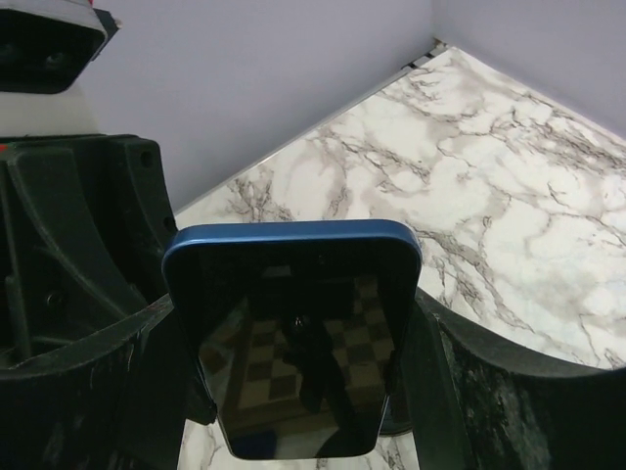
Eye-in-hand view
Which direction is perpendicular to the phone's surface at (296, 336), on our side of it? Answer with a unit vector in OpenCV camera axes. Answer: [0.04, 0.59, -0.81]
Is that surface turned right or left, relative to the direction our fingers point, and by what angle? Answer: right by 2°
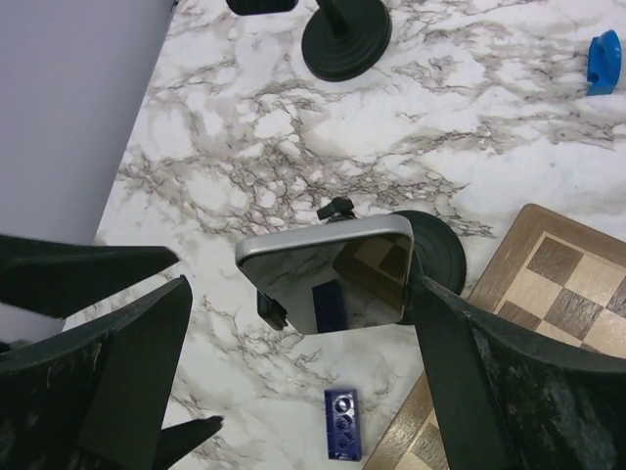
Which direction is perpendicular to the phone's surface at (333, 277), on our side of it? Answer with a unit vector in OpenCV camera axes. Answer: [0.06, 0.86, -0.51]
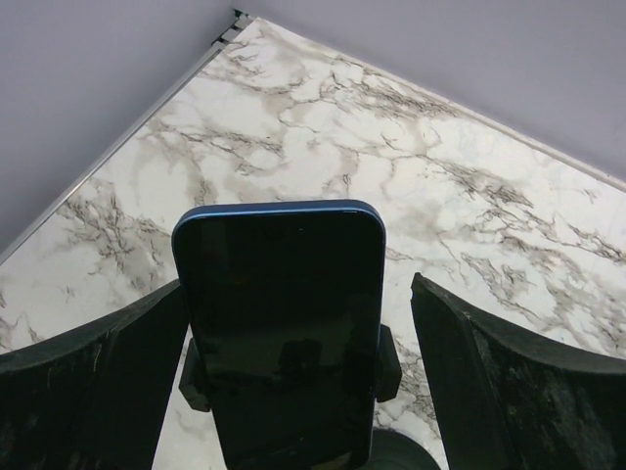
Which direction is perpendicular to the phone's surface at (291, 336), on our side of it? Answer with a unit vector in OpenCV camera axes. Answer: [0.05, 0.43, -0.90]
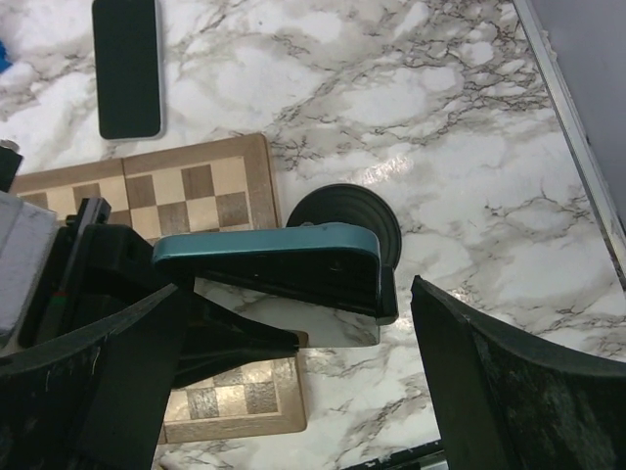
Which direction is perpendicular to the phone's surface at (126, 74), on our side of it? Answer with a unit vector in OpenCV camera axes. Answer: [-0.13, 0.05, -0.99]
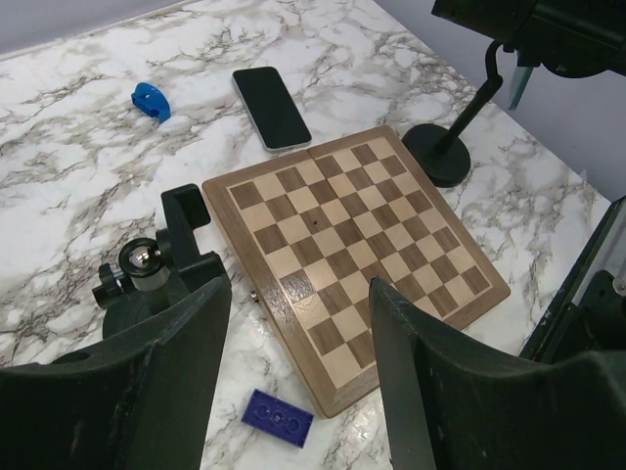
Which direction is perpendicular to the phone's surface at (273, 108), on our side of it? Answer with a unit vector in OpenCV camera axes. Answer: [0.24, -0.44, -0.87]
